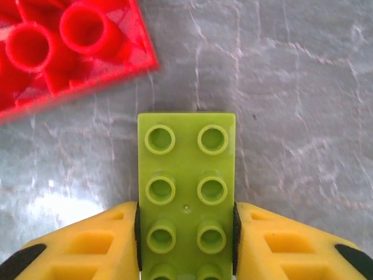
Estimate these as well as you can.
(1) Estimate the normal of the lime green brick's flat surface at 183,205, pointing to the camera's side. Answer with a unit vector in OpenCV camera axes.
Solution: x=0.00, y=0.11, z=-0.99
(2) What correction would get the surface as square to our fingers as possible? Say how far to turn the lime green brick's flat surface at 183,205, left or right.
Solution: Turn it left by 1°
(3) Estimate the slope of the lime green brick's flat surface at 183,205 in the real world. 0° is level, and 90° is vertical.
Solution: 4°
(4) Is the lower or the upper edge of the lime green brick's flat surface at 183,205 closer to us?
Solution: Upper
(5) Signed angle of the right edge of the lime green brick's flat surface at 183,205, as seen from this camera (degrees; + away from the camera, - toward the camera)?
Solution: -1
